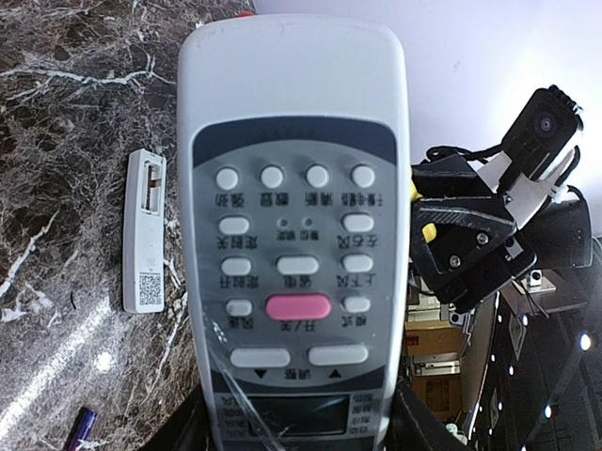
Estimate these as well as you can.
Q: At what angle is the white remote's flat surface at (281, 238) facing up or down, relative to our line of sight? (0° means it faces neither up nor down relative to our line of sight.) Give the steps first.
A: Normal (right, down, forward): (0.04, 0.11, -0.99)
Result: down by 9 degrees
